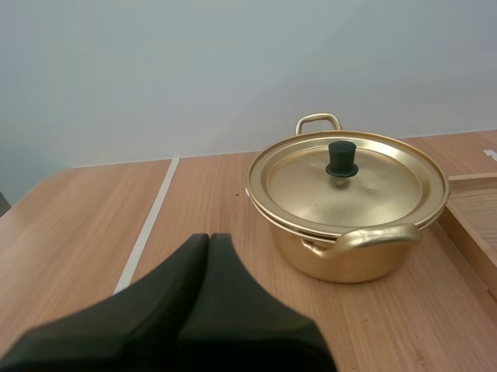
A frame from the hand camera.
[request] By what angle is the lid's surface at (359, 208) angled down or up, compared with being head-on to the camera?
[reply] 50 degrees up.
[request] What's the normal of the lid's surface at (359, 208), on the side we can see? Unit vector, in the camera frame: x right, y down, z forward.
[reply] (-0.12, -0.81, -0.57)
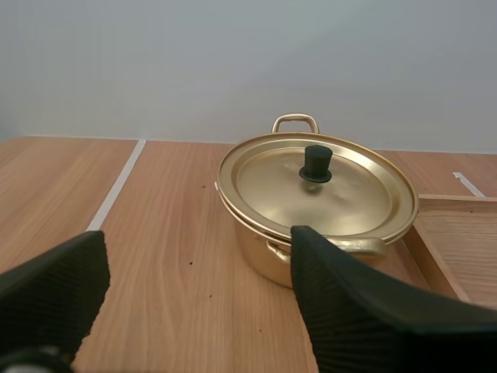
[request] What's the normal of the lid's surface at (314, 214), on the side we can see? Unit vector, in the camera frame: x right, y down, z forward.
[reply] (0.04, -0.81, -0.58)
